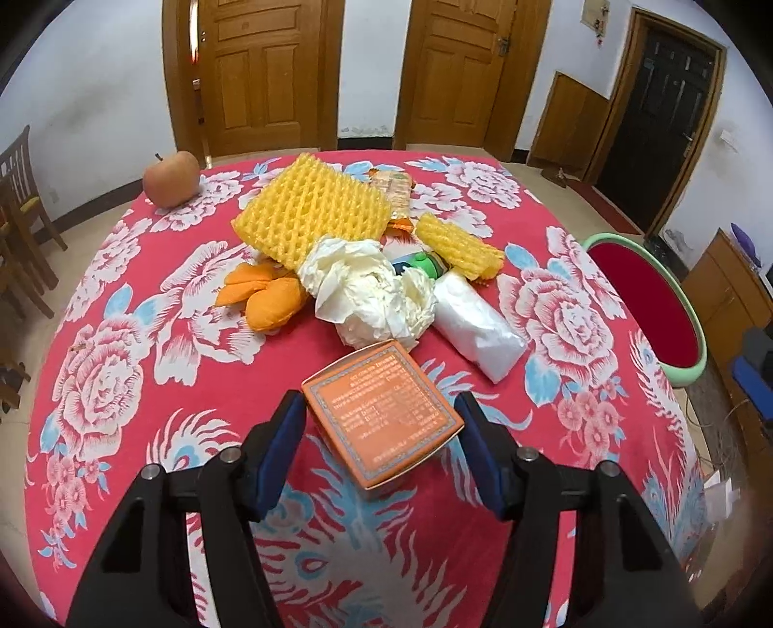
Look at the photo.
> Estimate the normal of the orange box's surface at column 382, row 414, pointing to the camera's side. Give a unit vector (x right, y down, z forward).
(0.04, -0.66, -0.75)
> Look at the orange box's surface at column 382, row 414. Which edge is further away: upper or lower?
upper
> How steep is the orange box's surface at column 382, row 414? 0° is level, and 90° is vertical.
4 degrees
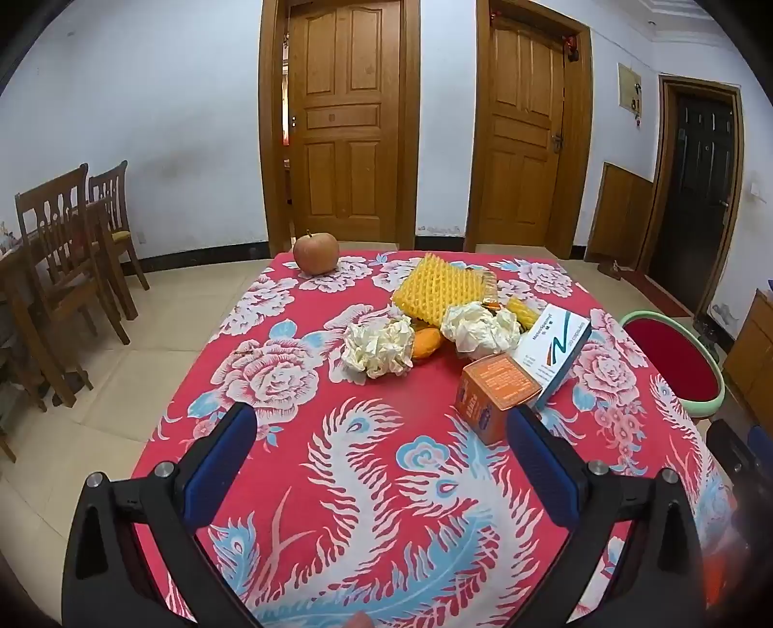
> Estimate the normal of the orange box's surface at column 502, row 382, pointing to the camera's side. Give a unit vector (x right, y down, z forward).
(0.00, -0.83, -0.55)
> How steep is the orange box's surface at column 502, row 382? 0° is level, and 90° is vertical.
2 degrees
